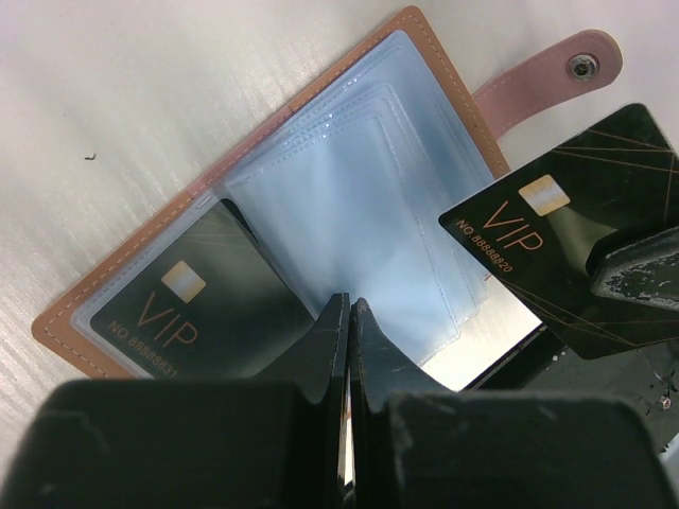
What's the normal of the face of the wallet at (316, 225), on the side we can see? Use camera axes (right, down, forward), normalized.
[0.37, 0.16, -0.92]
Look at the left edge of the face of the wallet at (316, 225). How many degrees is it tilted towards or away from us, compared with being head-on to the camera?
Towards by 19 degrees.
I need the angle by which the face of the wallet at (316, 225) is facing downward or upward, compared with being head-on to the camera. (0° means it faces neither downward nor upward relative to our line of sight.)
Down by 6 degrees.
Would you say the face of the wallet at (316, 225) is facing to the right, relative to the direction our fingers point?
Yes.
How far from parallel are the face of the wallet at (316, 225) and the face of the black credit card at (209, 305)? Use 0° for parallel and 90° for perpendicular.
1 degree.
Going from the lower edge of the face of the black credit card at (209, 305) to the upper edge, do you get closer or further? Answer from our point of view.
Closer.
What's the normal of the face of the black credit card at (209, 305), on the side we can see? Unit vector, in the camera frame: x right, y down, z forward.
[0.37, 0.14, -0.92]
